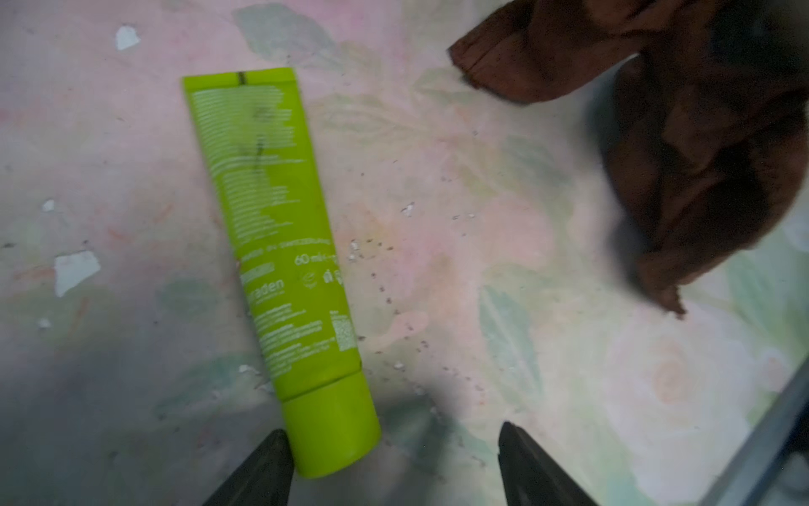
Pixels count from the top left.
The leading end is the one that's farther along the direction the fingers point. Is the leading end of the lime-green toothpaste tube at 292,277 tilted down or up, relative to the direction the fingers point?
up
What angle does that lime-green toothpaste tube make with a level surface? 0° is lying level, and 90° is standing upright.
0 deg
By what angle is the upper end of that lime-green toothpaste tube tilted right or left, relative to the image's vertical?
left by 15 deg
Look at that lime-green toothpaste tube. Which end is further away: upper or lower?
upper
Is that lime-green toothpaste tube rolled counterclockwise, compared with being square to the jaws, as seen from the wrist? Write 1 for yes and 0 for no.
1
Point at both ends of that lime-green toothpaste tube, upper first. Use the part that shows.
234,70 and 344,467
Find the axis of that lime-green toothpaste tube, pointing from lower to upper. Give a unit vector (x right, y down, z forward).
(-0.33, -0.93, 0.15)
